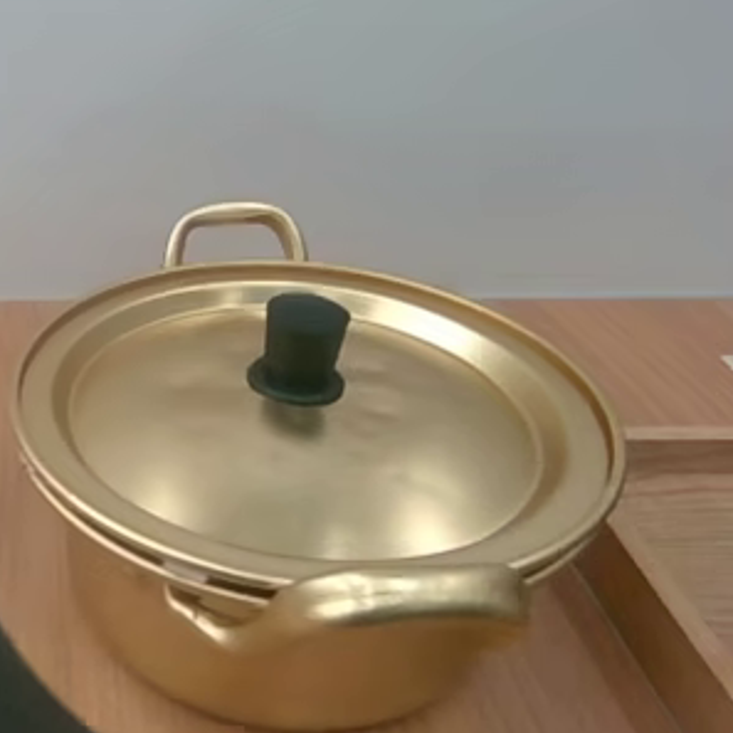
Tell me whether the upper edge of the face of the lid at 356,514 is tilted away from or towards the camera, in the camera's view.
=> away
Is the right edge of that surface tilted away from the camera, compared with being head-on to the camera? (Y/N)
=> Y
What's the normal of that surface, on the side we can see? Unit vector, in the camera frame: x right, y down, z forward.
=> (0.13, -0.85, -0.51)
